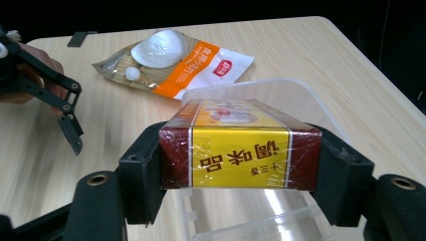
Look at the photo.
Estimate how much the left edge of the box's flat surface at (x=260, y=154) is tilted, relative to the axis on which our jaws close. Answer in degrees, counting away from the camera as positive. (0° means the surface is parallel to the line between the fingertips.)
-2

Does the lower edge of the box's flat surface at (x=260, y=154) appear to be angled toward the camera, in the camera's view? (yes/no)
No

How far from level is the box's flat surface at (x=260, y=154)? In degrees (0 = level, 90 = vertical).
50°

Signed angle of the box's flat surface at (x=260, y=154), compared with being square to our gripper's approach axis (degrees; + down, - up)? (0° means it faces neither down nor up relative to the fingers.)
-5

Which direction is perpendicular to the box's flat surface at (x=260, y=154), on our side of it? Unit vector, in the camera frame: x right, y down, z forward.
(0.03, 0.23, -0.97)

